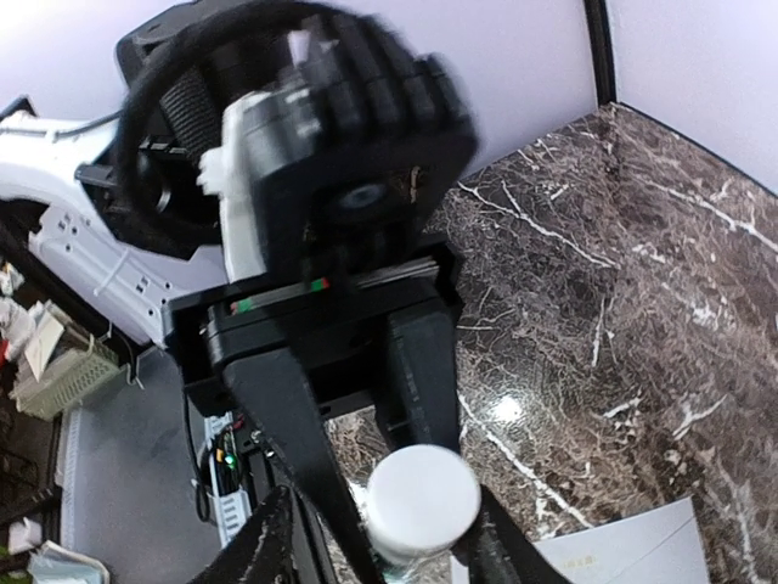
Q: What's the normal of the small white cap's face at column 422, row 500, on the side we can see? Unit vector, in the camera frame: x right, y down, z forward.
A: x=-0.01, y=-0.70, z=-0.71
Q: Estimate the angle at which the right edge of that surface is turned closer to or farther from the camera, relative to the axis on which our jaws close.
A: 1° closer to the camera
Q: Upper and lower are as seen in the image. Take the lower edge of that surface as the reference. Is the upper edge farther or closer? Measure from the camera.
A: farther
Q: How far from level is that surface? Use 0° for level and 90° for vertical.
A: 20°
